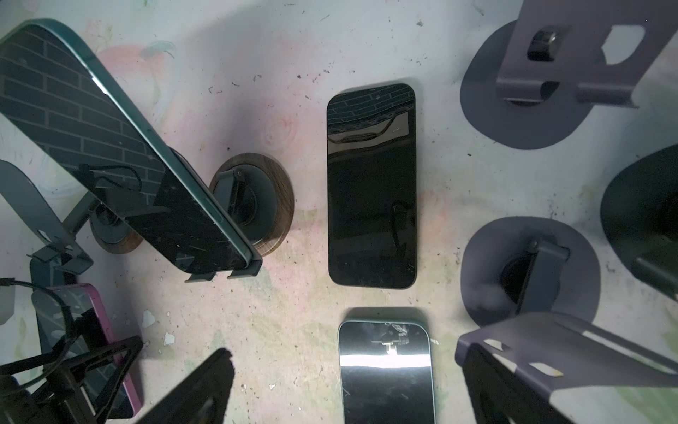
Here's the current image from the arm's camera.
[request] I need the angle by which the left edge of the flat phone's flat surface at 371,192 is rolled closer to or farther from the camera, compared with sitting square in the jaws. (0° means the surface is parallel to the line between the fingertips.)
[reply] farther from the camera by 17 deg
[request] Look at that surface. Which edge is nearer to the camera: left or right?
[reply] the right edge
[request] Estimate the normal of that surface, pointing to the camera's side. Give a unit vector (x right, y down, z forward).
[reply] [-0.31, -0.03, -0.95]
